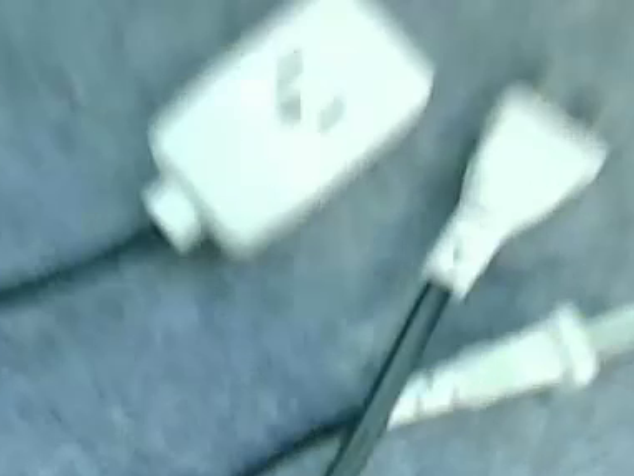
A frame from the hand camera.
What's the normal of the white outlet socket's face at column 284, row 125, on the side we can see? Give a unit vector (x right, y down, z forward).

(0.15, -0.11, -0.98)

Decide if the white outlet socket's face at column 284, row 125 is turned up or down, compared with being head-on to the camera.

up

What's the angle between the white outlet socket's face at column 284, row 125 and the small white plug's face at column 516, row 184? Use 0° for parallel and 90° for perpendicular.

7°

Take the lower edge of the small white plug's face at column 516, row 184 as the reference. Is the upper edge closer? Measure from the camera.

no

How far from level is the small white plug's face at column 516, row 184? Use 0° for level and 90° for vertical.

1°

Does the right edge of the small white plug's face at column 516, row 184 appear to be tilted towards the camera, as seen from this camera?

no

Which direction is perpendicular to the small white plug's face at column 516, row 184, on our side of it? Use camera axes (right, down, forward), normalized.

(0.09, -0.21, -0.97)

